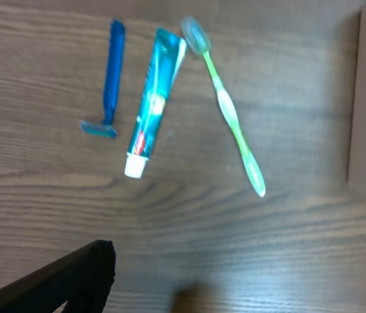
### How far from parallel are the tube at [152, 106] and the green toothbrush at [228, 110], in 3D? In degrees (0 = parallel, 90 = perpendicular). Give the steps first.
Ends: lower [132, 177]; upper [173, 33]
Axis, upper to lower (right, down, forward): (-0.26, 0.96, 0.07)
Other ends: upper [189, 15]; lower [263, 196]
Other axis, lower to upper: (-0.39, -0.92, 0.01)
Result: 38 degrees.

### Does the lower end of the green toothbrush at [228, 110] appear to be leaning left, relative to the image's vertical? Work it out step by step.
Ends: lower [263, 196]; upper [189, 15]
Result: No.

